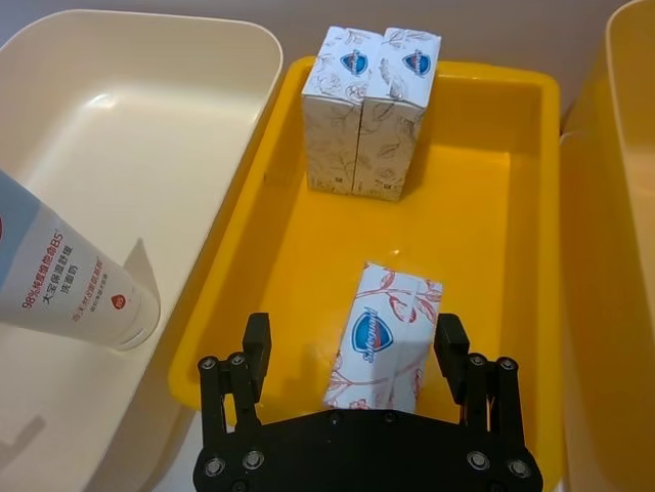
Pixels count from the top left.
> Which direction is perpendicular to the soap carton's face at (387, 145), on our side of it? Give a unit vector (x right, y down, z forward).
(-0.23, 0.88, -0.42)
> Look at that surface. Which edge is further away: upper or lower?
Lower
